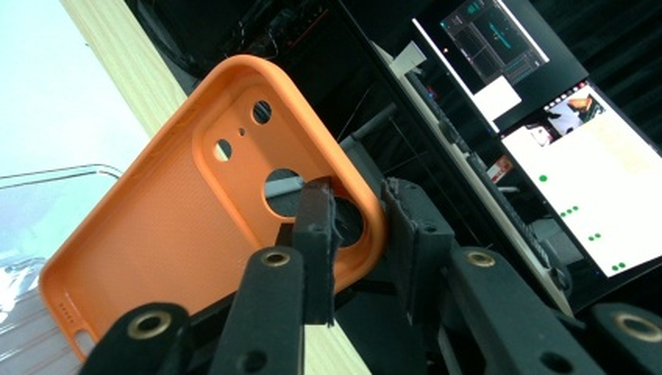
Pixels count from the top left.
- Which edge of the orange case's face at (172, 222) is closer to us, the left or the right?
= right
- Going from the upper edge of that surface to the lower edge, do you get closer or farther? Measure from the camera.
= farther
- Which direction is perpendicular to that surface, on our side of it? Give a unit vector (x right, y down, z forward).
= [-0.30, 0.18, -0.94]
